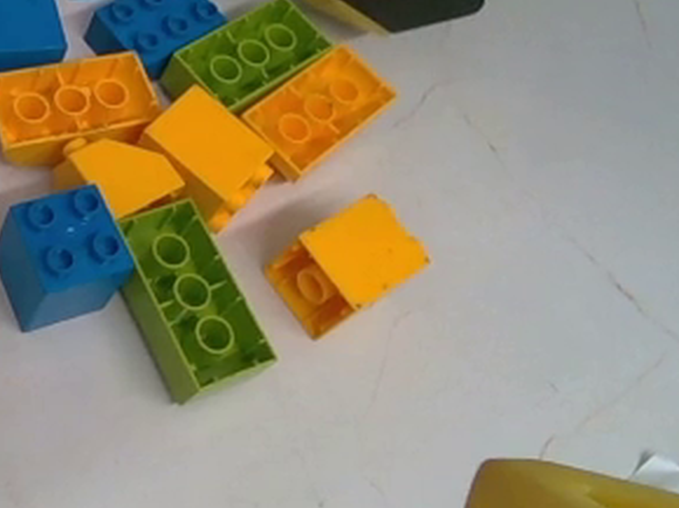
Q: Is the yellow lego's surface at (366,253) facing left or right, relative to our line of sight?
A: Right.
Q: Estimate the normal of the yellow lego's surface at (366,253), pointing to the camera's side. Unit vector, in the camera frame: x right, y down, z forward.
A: x=0.45, y=-0.41, z=-0.79
